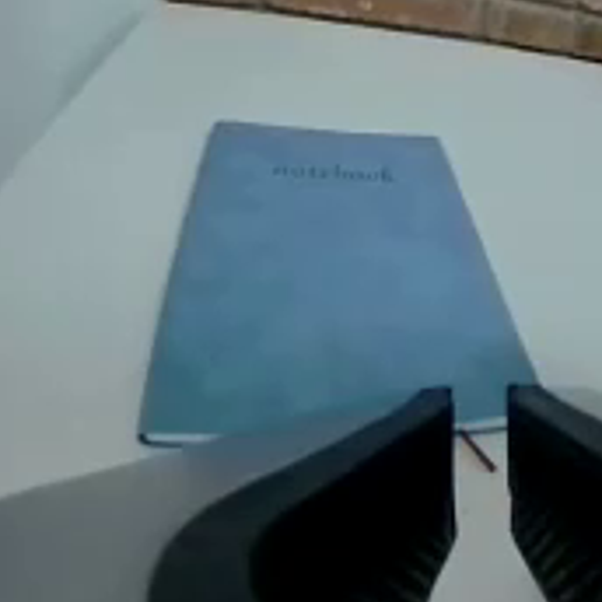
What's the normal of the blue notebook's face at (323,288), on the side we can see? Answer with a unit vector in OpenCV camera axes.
[0.03, -0.66, -0.75]
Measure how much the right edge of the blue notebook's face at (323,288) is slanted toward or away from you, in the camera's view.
5 deg away
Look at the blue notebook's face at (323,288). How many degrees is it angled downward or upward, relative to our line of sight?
43 deg up
